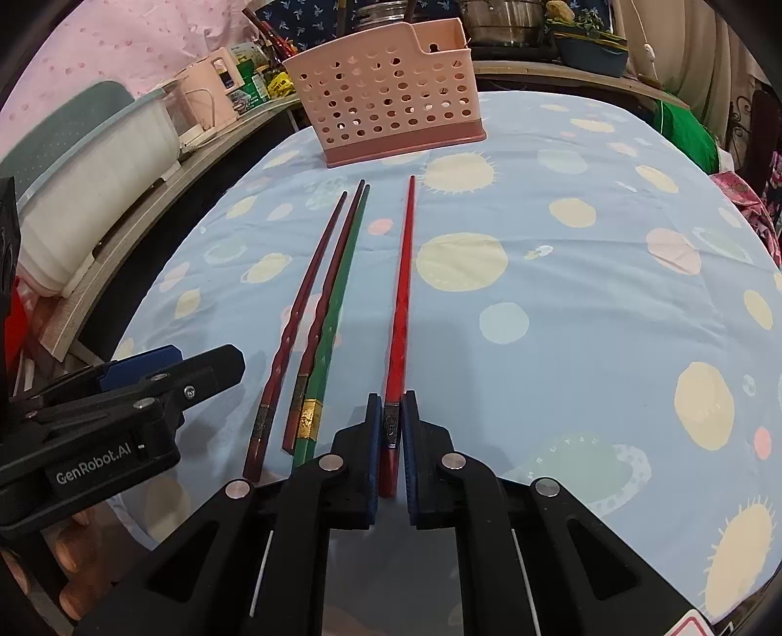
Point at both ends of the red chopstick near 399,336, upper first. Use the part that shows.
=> 412,175 and 384,497
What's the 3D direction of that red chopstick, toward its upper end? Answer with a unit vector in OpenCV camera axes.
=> [0.09, -0.79, 0.61]
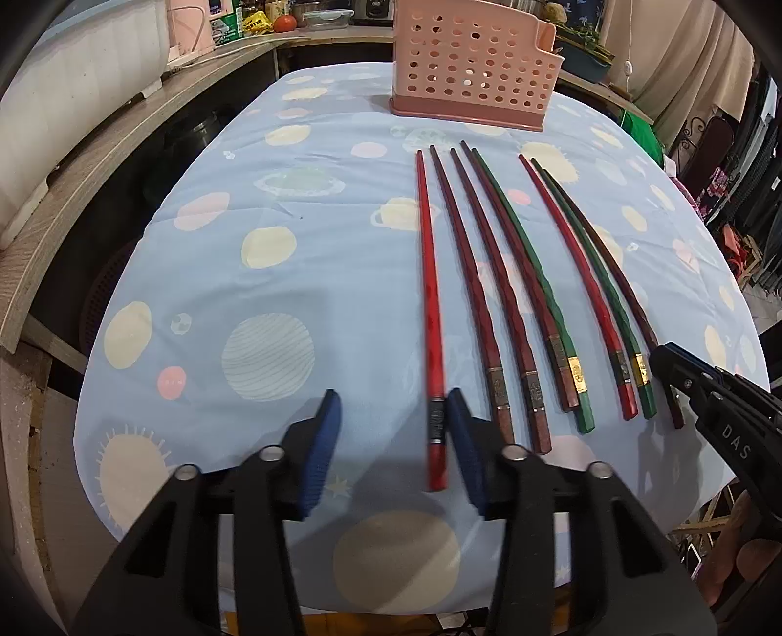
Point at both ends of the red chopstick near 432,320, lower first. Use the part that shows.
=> 436,490 and 418,150
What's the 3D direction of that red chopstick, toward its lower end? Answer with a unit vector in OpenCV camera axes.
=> [-0.02, 0.87, -0.49]
